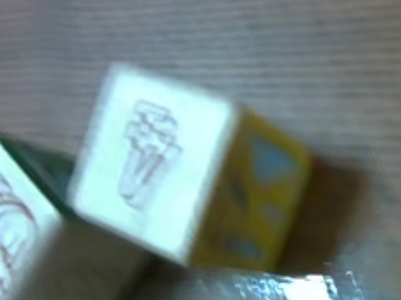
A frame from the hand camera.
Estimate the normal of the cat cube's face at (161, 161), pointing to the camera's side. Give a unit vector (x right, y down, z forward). [-0.59, -0.25, -0.77]
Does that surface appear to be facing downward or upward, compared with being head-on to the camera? Up
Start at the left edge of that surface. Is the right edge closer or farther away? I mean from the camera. Closer
